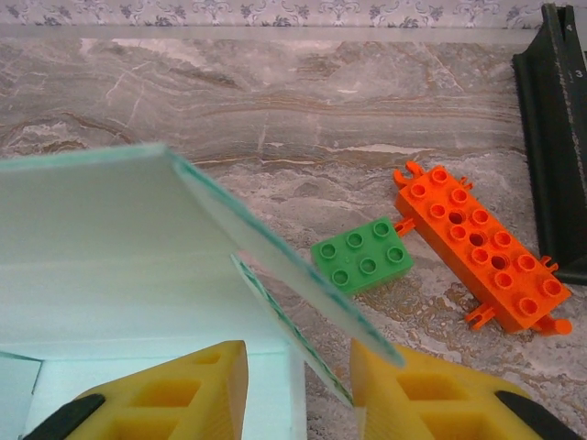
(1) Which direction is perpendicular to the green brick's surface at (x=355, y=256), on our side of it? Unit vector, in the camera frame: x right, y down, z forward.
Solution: [-0.07, -0.40, -0.91]
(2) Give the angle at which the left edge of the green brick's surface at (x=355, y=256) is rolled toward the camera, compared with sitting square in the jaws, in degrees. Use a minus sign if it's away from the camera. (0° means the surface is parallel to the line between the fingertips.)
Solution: -3
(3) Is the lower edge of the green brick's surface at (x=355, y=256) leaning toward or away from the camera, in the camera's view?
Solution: Toward the camera
